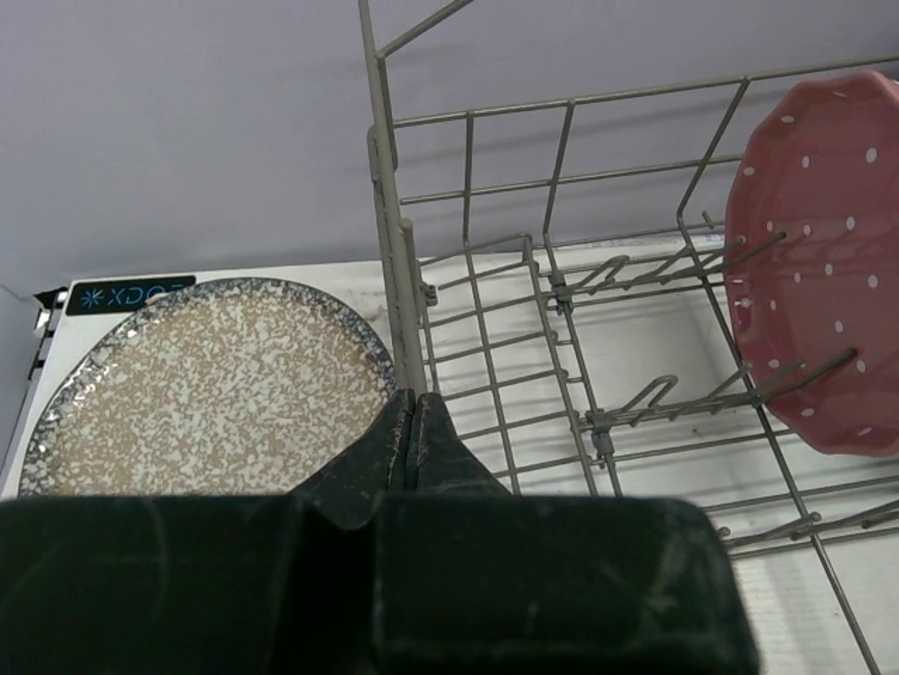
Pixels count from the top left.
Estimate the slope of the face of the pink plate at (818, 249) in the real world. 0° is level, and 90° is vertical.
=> 84 degrees
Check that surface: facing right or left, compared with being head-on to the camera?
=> left
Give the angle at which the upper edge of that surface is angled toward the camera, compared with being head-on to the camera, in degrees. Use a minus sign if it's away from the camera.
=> 4
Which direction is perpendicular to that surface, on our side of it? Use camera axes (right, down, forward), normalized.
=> [-0.98, 0.10, -0.14]
